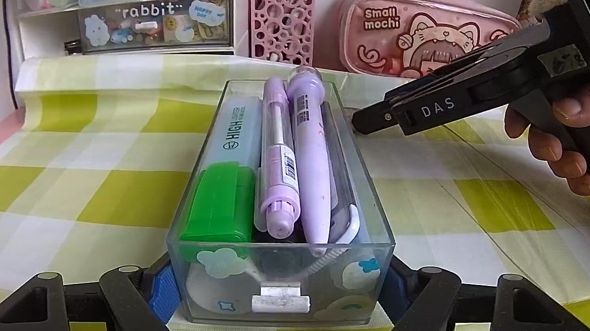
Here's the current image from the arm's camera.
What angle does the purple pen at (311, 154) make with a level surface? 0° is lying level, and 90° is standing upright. 7°
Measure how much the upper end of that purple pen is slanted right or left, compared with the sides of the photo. 5° left
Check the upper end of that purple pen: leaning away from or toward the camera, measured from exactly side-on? away from the camera
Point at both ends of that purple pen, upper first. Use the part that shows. (302, 66) and (319, 244)
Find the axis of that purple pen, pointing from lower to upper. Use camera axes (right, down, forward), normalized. (-0.02, -0.62, 0.79)
